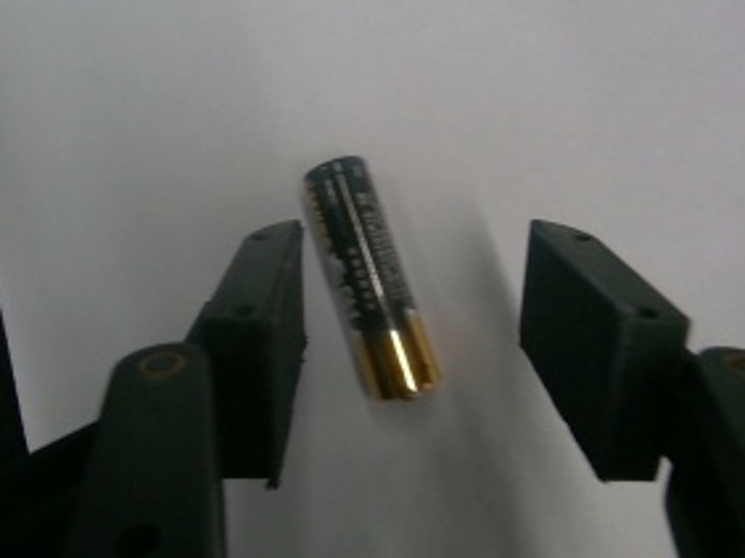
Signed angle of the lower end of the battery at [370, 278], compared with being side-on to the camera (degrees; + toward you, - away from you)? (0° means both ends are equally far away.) 4
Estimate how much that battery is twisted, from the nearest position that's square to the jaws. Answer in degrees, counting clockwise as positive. -22
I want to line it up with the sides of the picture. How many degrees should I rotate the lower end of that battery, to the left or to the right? turn it to the left by 20°
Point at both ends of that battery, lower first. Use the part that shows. [412, 398] and [328, 161]
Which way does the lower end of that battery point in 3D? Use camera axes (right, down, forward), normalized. x=0.34, y=0.94, z=-0.07
